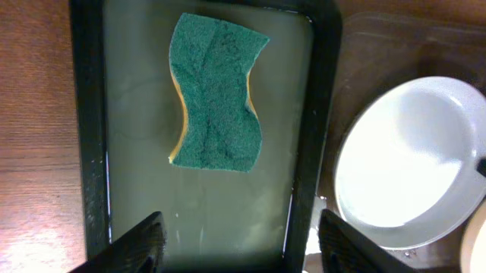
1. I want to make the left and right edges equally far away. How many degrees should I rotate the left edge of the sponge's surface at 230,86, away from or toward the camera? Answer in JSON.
{"turn": "away", "degrees": 7}
